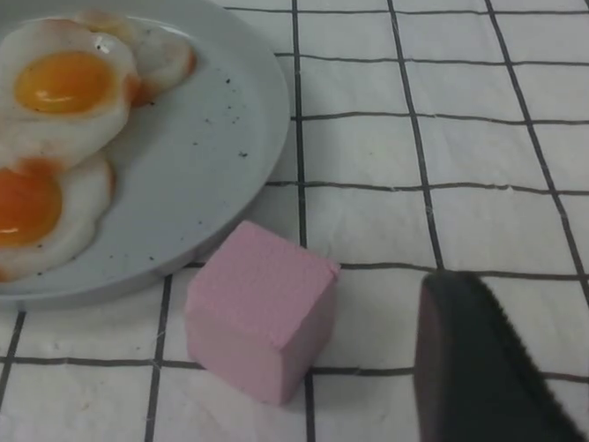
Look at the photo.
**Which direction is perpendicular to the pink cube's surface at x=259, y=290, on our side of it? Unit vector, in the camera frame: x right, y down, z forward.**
(-0.01, -0.63, -0.78)

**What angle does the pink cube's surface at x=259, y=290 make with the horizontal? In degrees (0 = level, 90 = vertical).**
3 deg

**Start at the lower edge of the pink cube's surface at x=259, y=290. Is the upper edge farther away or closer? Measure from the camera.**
farther away

